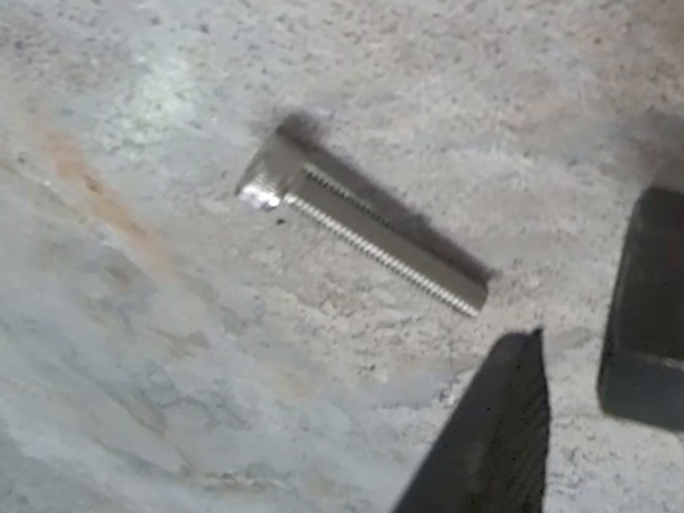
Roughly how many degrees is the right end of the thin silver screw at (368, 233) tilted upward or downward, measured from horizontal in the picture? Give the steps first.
Ends: right (481, 307); left (254, 157)
Result: downward by 33 deg
